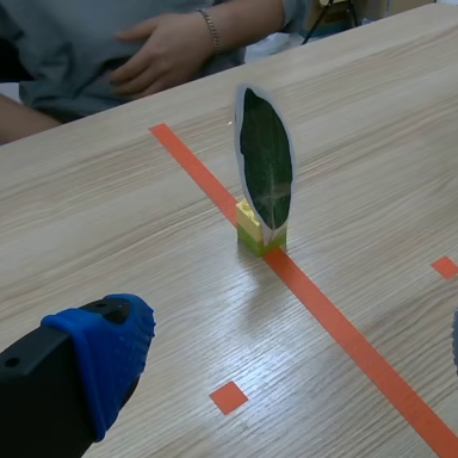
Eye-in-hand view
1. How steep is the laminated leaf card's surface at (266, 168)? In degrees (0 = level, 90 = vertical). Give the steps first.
Normal (right, down, forward): [0.53, 0.48, -0.69]
Up: [-0.06, -0.71, -0.70]
Result: 84 degrees
